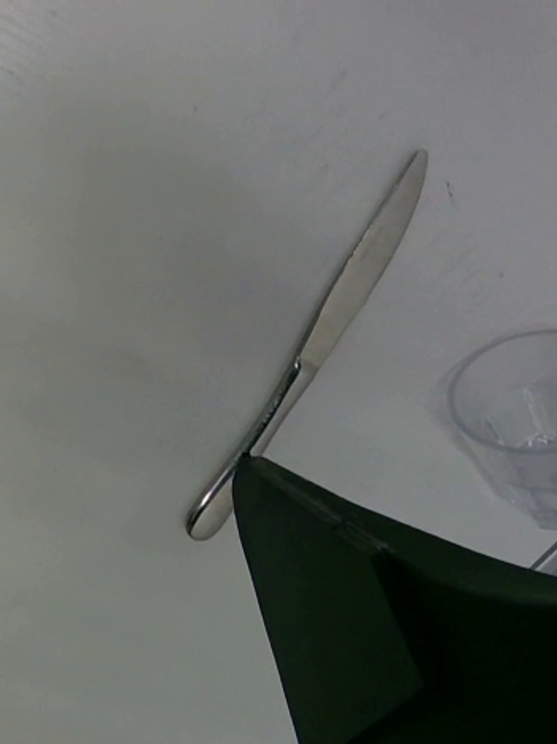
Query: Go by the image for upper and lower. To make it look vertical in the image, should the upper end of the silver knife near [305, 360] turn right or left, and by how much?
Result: turn it 33° left
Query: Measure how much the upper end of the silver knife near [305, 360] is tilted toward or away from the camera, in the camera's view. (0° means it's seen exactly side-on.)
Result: 7° toward
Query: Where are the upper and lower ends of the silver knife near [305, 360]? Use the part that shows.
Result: [436, 155] and [191, 537]
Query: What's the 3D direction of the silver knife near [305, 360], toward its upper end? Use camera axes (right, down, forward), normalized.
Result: [0.51, -0.85, -0.14]
